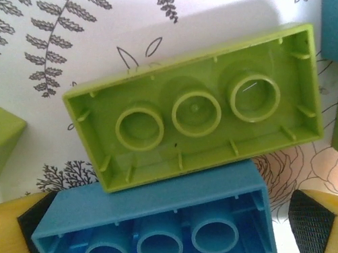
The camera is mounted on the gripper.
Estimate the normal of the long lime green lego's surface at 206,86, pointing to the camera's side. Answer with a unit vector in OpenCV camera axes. (0.00, 0.39, -0.92)
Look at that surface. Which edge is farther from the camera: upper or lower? Lower.
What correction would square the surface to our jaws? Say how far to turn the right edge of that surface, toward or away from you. Turn it 1 deg toward me.
